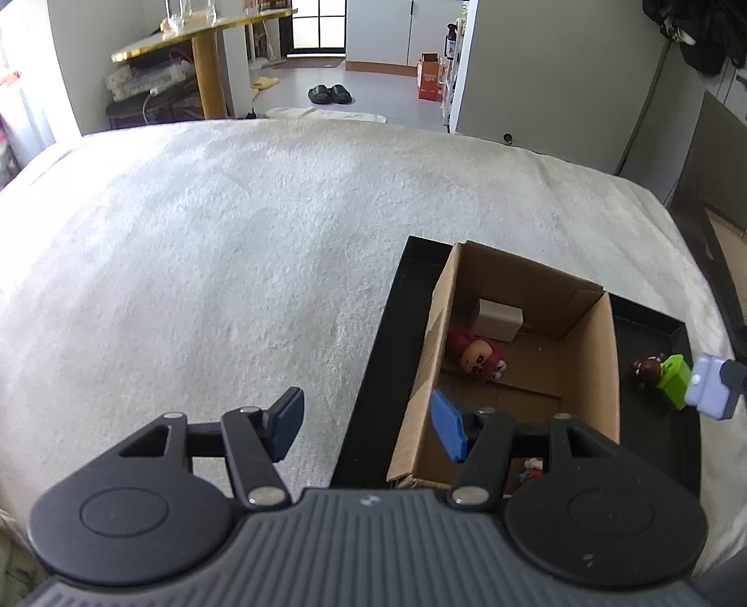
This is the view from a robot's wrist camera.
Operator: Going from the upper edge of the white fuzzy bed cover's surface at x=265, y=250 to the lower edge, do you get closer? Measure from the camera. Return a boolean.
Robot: true
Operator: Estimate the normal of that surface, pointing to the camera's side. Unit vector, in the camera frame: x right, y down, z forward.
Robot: x=0.05, y=-0.62, z=-0.79
